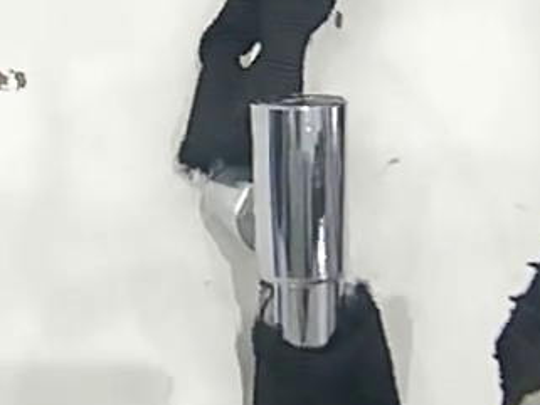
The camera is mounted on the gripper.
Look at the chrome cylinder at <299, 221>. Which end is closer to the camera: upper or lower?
upper

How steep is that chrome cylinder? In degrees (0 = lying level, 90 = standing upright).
27°

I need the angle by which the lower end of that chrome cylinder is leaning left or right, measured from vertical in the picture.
2° right

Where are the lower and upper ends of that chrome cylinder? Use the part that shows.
<304, 347> and <294, 96>

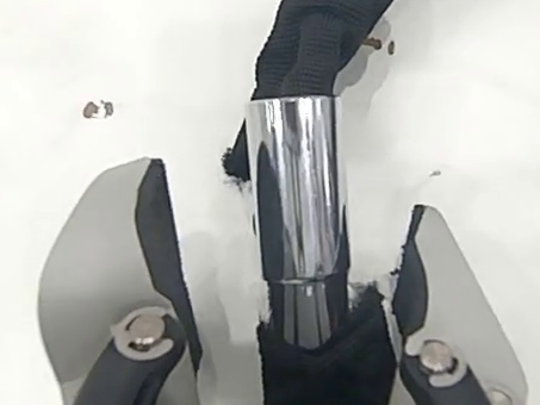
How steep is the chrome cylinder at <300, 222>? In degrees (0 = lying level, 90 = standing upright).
21°

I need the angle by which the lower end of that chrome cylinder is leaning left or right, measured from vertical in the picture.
6° right

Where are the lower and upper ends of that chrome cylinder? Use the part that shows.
<314, 347> and <287, 96>

